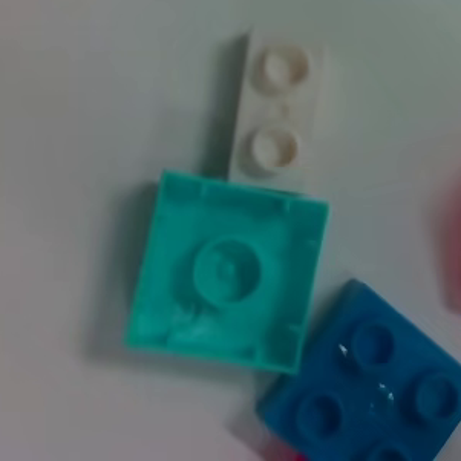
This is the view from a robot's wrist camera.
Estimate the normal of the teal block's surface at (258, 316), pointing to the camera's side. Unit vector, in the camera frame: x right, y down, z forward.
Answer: (0.03, 0.01, -1.00)
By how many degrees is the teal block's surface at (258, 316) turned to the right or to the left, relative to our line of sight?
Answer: to the right by 3 deg
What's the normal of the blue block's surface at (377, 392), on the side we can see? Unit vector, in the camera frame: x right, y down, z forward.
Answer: (0.06, 0.01, -1.00)
